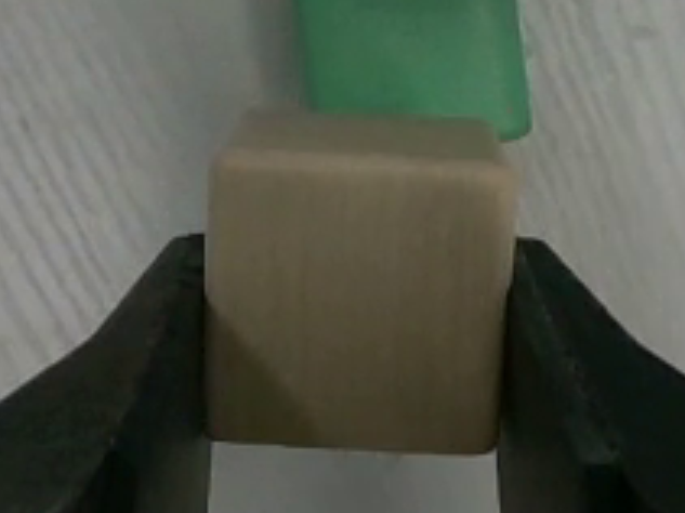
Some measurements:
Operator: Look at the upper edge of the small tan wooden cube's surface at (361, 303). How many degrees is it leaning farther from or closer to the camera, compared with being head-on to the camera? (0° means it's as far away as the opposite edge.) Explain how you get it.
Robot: Normal (right, down, forward): x=-0.06, y=0.28, z=-0.96
Result: 19° closer
